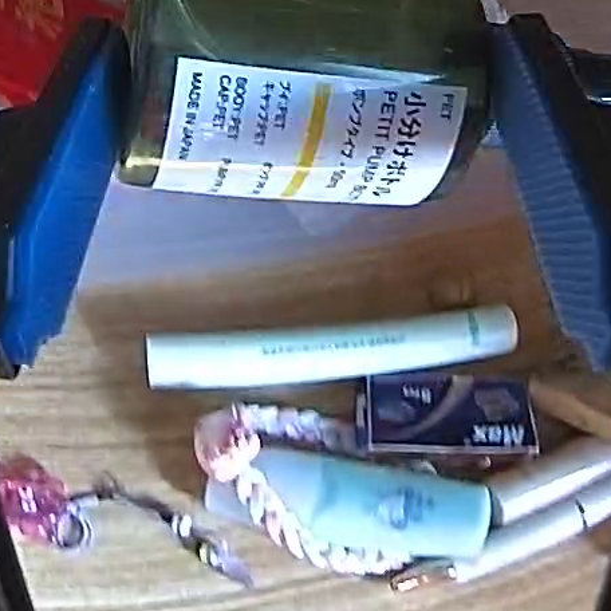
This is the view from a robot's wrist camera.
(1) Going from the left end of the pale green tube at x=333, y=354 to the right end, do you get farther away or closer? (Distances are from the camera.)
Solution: farther away
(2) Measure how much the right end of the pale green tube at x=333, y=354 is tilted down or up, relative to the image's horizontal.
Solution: 6 degrees up
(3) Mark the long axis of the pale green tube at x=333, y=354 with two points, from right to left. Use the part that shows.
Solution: x=517, y=325 and x=147, y=364
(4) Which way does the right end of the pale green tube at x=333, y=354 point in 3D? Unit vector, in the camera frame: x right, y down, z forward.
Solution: (0.98, -0.09, 0.19)
